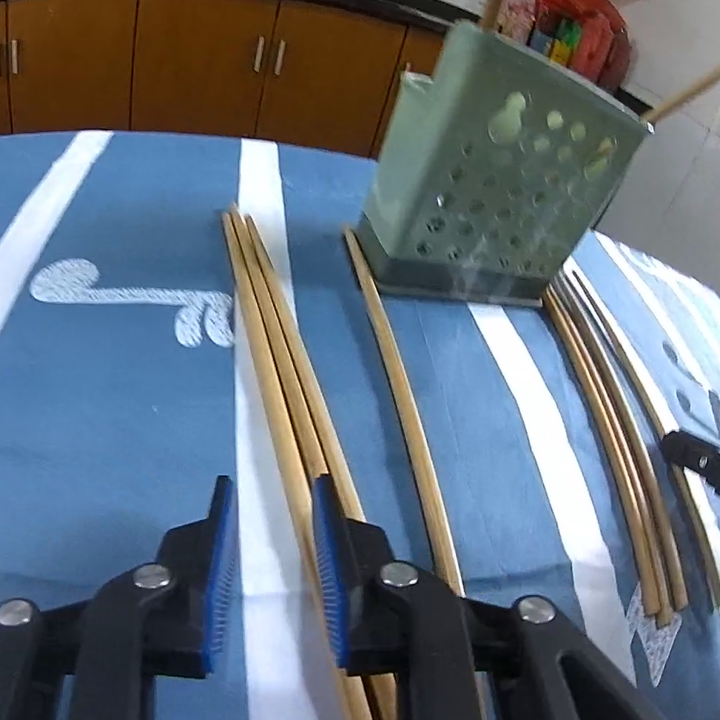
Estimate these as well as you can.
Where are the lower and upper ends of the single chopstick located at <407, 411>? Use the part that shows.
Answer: <452, 596> and <347, 228>
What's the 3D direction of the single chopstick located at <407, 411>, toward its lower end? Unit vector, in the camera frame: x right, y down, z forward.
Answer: x=0.20, y=0.76, z=-0.62
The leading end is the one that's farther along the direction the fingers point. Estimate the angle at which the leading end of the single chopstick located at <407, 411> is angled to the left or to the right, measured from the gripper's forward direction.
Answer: 6 deg to the left
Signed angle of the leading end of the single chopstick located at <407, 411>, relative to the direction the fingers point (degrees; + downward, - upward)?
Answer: -37
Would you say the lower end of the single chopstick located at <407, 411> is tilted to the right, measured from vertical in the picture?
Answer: yes
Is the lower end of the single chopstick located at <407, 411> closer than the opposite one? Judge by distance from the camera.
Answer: yes
